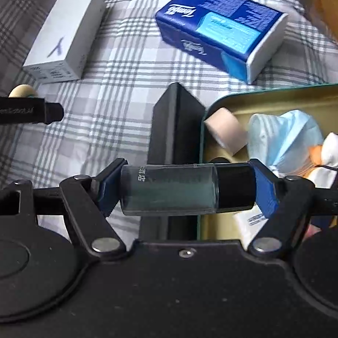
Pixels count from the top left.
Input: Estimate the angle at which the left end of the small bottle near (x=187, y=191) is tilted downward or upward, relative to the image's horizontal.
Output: Down by 2°.
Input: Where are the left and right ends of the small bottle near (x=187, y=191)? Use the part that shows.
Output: (x=120, y=190) and (x=255, y=187)
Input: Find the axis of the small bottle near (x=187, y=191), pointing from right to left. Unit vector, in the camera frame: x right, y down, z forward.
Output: (-1.00, 0.02, 0.05)
